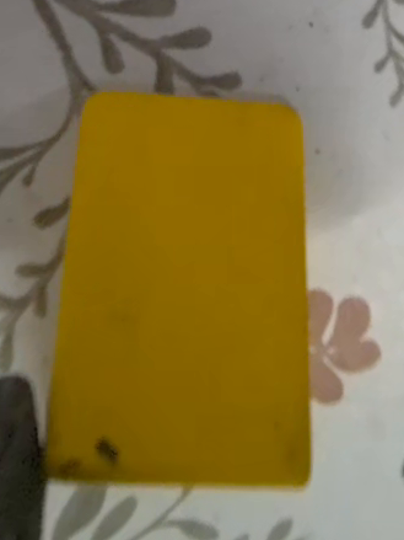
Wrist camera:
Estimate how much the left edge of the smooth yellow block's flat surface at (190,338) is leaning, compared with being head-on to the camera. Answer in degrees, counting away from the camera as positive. 2
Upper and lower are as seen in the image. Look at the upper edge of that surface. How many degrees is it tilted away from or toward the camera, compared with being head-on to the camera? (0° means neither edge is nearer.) 5 degrees away
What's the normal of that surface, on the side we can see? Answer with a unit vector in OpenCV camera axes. [-0.03, -0.16, -0.99]
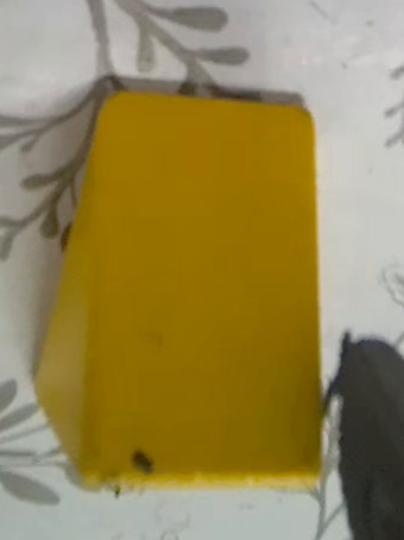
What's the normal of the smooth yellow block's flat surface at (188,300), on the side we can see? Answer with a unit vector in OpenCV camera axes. [0.27, -0.01, -0.96]
